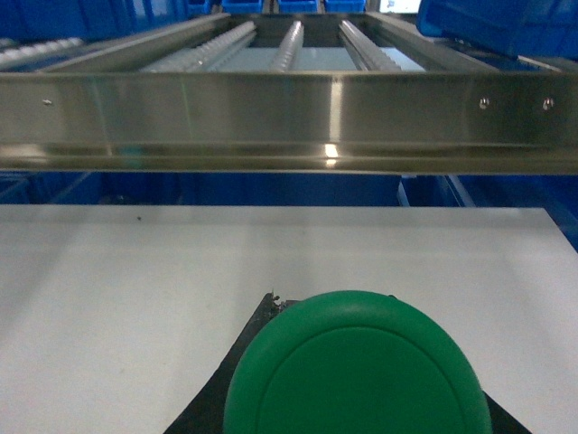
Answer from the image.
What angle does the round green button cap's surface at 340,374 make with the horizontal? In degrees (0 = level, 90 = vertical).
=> 40 degrees.
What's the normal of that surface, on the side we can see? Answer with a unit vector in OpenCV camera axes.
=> x=-0.06, y=-0.15, z=-0.99
